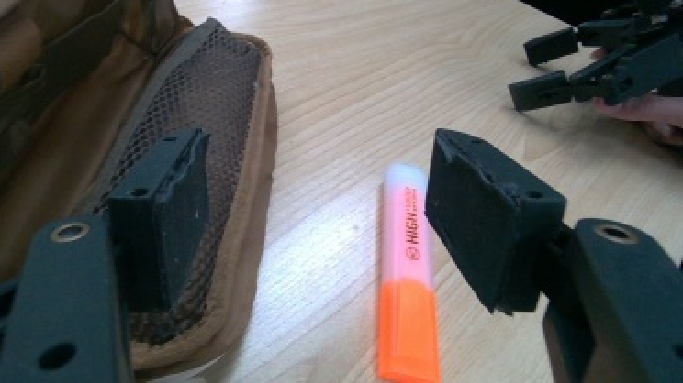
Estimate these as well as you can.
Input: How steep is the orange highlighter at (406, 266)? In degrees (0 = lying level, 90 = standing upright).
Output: 3 degrees
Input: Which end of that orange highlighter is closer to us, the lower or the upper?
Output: lower
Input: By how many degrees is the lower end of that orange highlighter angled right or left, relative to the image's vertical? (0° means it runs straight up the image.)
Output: right by 1 degree
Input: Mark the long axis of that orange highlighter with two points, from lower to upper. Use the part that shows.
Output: (408, 382) and (403, 163)
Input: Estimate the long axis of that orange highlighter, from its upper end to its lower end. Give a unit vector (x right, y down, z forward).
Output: [-0.08, 0.78, -0.62]
